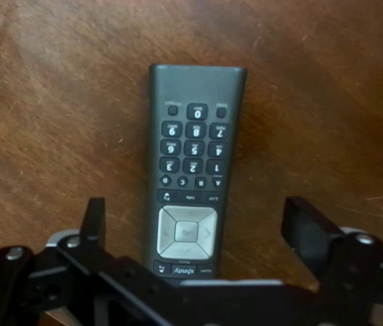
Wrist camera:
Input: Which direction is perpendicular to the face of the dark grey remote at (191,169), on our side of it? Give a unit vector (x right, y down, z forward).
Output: (0.11, 0.25, -0.96)
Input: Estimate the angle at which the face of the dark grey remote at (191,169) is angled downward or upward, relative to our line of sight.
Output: 16° downward
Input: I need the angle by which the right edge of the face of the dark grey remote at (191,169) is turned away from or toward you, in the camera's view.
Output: 6° away from me
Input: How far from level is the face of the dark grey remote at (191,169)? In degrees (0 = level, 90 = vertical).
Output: 2°
